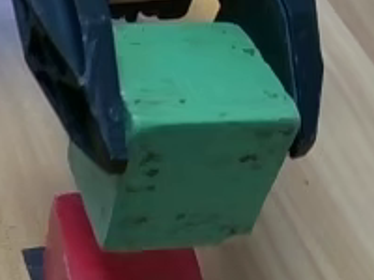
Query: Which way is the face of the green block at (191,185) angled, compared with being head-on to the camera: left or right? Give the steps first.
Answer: Normal (right, down, forward): [0.26, 0.63, -0.73]
Result: right
